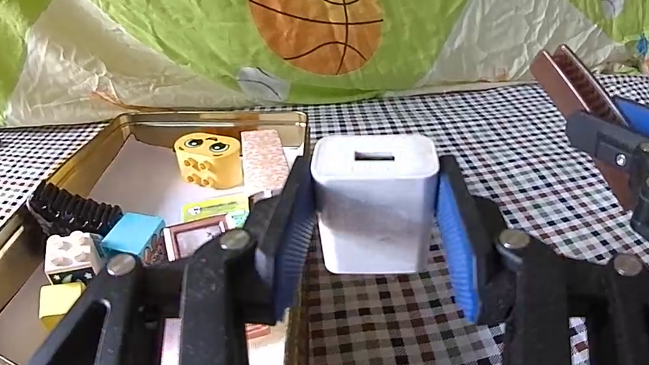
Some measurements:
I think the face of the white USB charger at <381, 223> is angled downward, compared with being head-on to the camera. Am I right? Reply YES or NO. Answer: YES
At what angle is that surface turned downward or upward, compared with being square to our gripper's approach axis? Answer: downward by 6 degrees
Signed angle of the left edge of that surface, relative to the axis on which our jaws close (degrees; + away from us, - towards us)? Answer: -1
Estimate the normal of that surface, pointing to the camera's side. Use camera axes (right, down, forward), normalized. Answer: (-0.09, 0.62, -0.78)
